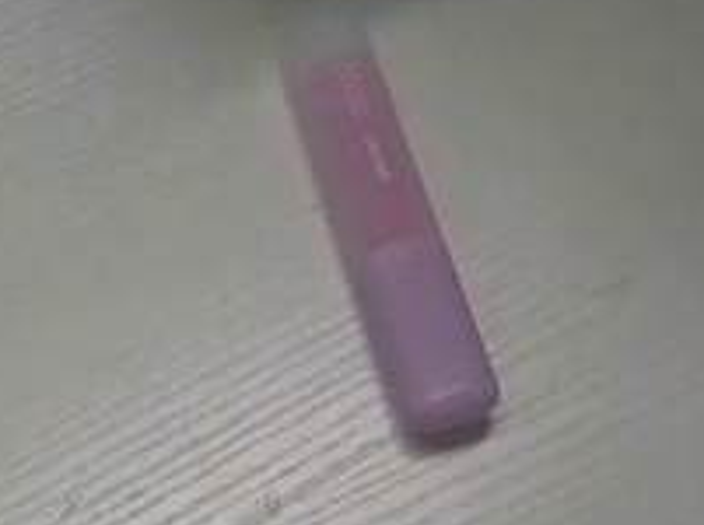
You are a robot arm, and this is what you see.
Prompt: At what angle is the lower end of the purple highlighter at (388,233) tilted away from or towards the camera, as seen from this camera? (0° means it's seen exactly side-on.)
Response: 26 degrees towards

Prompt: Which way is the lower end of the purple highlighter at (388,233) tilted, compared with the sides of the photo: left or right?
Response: Right

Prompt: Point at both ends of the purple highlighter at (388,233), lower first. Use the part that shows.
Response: (458,437) and (314,21)

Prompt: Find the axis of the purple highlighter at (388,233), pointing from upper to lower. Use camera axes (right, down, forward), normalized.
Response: (0.29, 0.86, -0.42)

